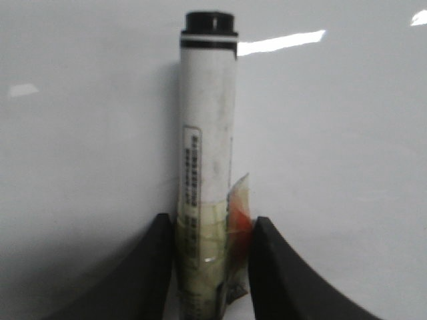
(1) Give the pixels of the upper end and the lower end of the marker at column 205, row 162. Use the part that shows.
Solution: column 213, row 12 and column 196, row 319
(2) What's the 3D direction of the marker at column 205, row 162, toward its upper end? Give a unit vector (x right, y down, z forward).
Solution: (0.06, -0.93, -0.35)
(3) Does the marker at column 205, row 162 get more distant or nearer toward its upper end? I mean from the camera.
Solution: Nearer.
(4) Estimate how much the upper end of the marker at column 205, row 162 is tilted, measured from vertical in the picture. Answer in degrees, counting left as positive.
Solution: -3
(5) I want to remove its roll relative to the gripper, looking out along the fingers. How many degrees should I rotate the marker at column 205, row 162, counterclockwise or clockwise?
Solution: Turn it 1 degree counterclockwise.
